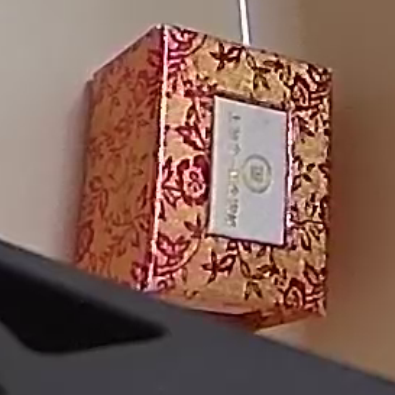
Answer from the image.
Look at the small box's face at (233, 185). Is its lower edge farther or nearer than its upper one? Nearer
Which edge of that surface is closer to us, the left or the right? Left
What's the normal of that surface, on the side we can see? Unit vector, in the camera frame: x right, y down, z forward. [0.55, -0.22, -0.81]
